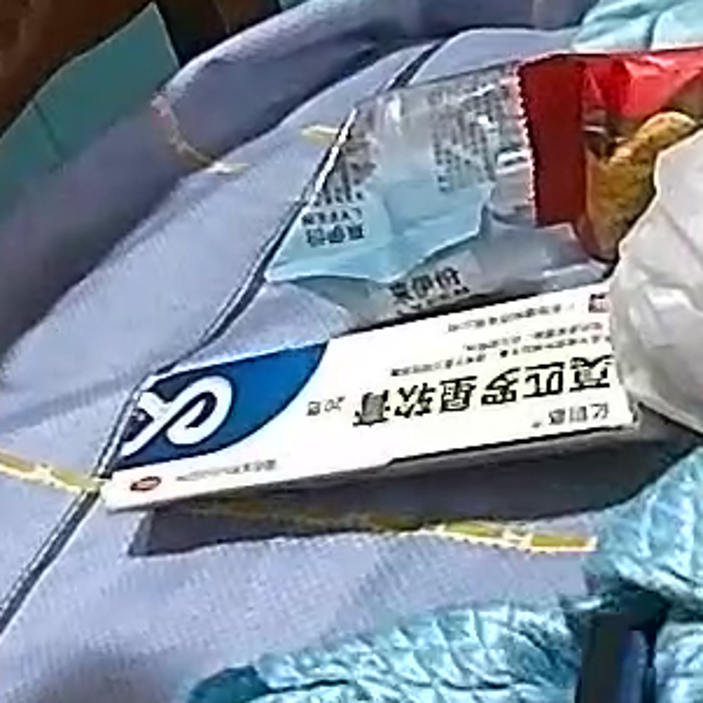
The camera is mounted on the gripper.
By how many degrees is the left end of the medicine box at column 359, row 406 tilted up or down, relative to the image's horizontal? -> Down by 11°.
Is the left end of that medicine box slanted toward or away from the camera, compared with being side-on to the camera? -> Away.
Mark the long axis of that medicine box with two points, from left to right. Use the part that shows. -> column 89, row 458 and column 631, row 353
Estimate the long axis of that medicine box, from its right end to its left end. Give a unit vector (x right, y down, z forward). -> x=-0.88, y=0.18, z=0.44
